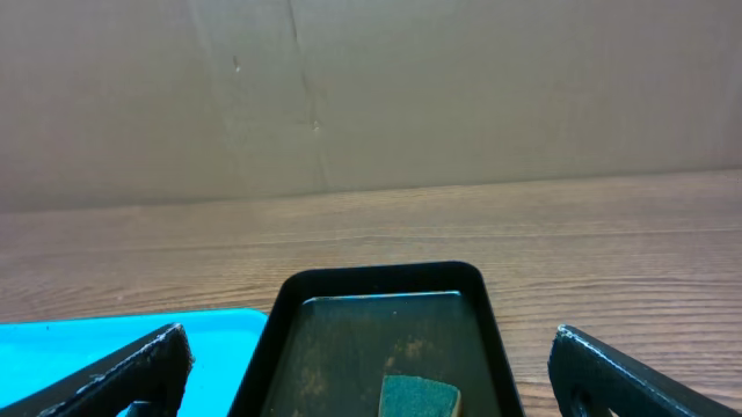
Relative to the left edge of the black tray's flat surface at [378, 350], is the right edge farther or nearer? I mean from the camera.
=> nearer
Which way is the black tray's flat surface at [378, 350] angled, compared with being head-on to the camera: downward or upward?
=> up
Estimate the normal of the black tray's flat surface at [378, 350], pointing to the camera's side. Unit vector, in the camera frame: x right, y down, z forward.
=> [-0.12, -0.88, -0.45]
